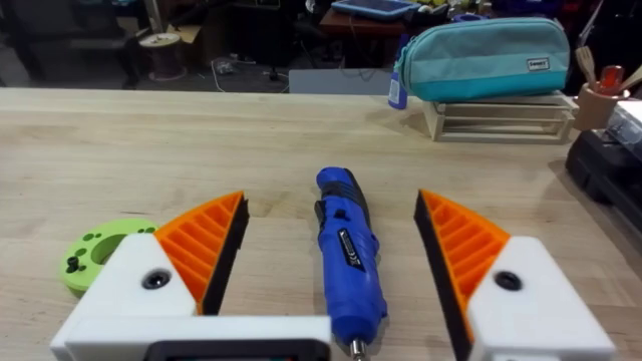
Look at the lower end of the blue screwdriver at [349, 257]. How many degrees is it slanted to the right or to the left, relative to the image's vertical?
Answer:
Right by 8°.
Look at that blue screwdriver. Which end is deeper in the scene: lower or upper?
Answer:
Upper.
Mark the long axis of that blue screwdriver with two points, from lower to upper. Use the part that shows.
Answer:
[362, 360] and [336, 166]
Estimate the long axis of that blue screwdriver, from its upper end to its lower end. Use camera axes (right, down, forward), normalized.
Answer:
(0.05, 0.61, -0.79)
